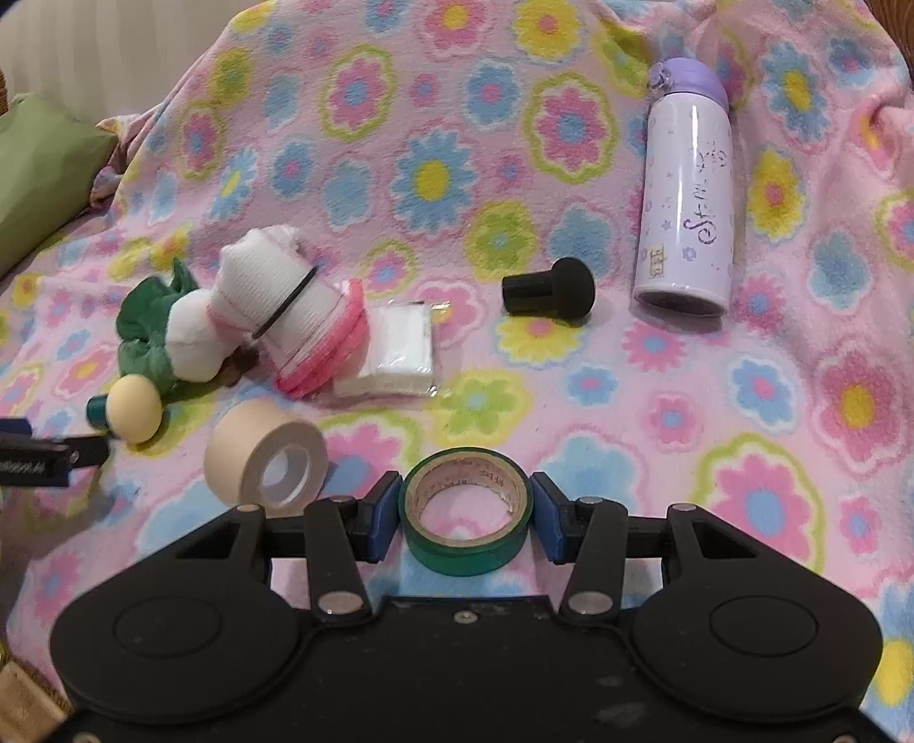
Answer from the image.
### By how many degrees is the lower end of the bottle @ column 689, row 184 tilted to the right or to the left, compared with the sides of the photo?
2 degrees left.

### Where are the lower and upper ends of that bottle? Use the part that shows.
column 677, row 311 and column 687, row 58

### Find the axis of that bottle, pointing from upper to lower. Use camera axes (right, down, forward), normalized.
x=-0.21, y=0.98, z=0.02

